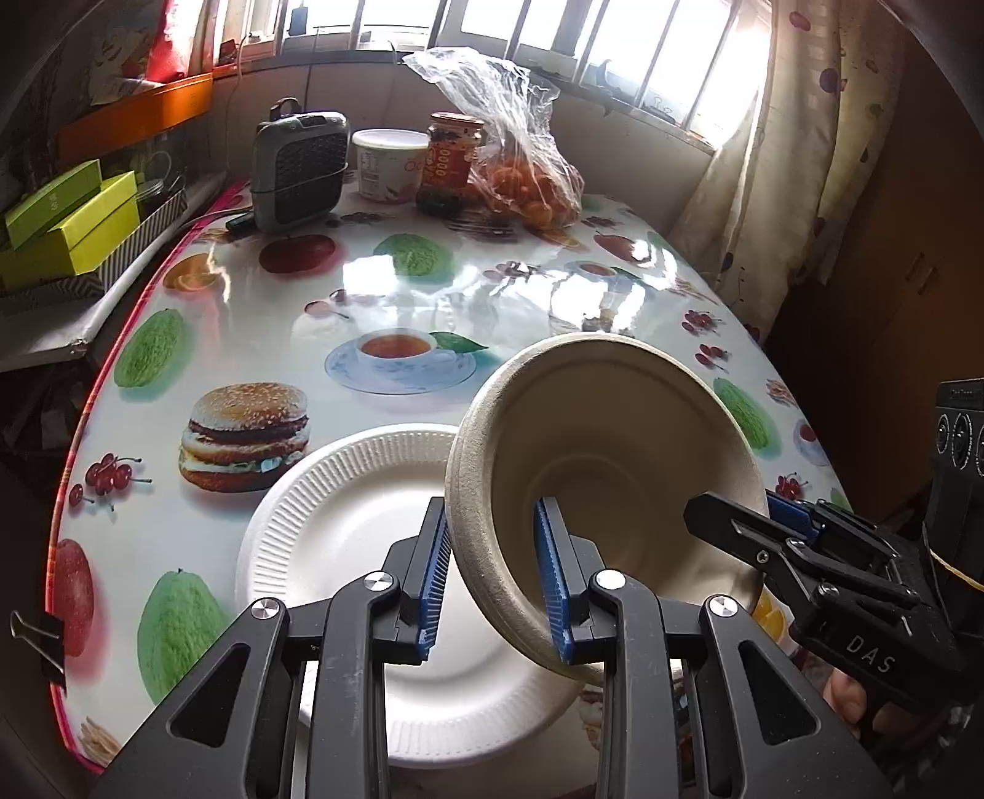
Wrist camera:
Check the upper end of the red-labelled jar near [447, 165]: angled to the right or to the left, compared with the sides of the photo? To the right
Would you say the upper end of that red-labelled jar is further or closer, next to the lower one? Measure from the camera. Closer
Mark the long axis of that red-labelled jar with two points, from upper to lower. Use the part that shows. [458, 113] and [437, 217]
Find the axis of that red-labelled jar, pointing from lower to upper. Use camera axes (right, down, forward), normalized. (0.23, -0.62, -0.75)
